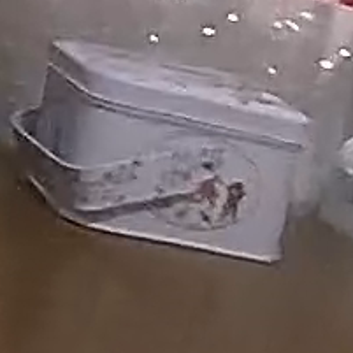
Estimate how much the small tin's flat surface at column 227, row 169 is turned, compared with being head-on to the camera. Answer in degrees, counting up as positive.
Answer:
-16
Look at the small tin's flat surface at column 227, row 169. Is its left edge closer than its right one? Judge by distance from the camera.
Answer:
Yes.
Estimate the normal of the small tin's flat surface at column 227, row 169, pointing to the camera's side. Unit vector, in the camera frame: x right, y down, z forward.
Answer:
x=0.38, y=0.25, z=-0.89
